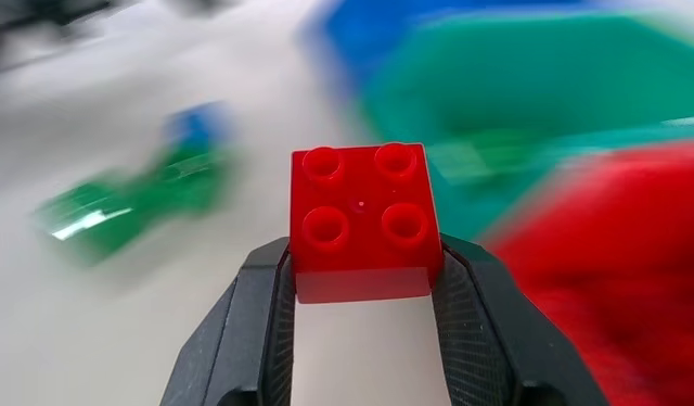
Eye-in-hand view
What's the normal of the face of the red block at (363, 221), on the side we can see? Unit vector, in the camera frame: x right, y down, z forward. [-0.03, -0.48, -0.88]
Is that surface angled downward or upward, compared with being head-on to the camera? Upward.
